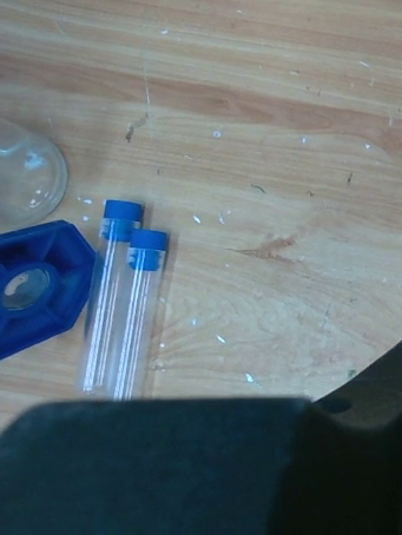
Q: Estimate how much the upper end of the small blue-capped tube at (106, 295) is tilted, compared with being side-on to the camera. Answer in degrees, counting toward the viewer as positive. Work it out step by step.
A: Ends: upper (122, 200); lower (89, 396)
Axis, lower to upper (right, down, forward): [0.13, -0.99, -0.09]
Result: 9
